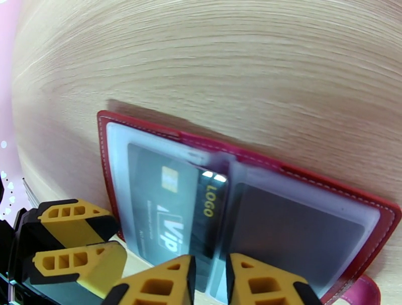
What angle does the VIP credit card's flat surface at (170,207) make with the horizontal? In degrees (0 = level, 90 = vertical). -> 1°
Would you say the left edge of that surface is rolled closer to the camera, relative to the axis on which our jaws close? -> No
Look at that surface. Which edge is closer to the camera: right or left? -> Right
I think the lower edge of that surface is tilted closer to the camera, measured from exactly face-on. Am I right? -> No
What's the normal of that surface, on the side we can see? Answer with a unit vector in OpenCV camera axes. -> x=-0.49, y=0.28, z=-0.82
